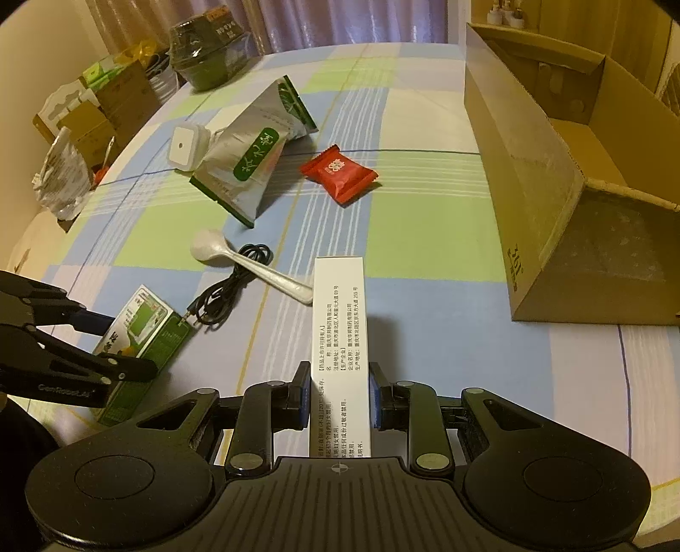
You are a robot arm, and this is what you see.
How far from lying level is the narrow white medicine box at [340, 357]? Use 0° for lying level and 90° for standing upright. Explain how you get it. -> Ends: upper [338, 256]; lower [341, 457]
Axis, lower to upper (right, down, forward): [-0.01, -0.85, 0.52]
Up: [-0.14, -0.54, -0.83]
Result: 2 deg
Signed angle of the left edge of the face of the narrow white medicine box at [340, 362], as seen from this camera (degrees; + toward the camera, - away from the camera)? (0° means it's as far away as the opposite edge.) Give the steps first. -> Normal (right, down, forward): [-0.04, -0.52, -0.85]
Result: -3
